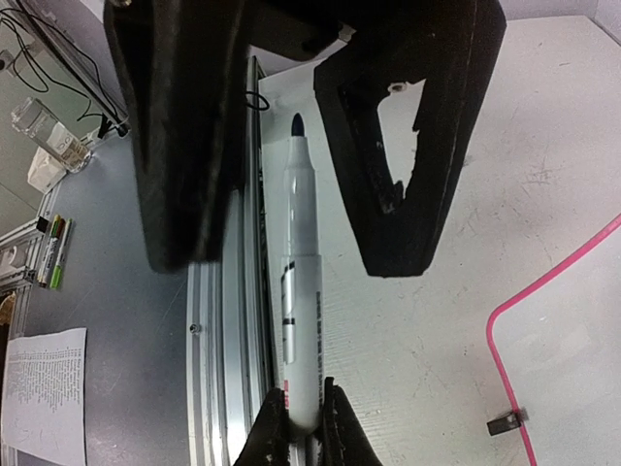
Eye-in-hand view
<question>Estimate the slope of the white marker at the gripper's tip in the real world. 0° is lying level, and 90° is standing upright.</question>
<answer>21 degrees</answer>
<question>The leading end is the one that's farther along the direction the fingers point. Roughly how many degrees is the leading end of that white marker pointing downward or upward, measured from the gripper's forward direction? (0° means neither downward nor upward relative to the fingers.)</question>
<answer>58 degrees up</answer>
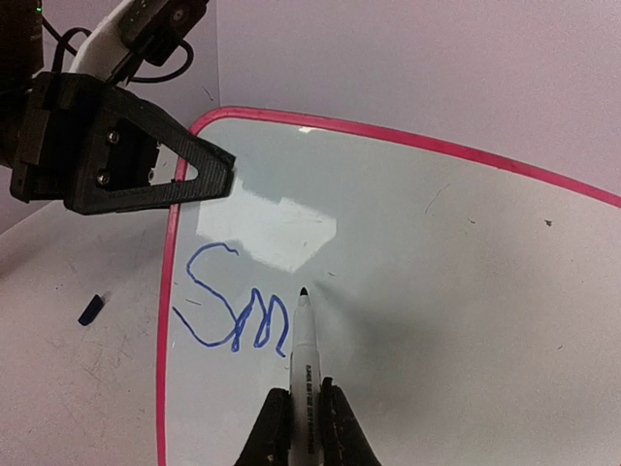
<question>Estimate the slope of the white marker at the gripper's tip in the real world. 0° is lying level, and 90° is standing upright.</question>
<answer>20 degrees</answer>
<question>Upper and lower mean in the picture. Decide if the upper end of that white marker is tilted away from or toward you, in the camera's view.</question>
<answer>Away</answer>
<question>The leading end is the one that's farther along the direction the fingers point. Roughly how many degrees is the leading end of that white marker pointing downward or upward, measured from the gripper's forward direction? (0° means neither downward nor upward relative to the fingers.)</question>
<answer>6 degrees down</answer>
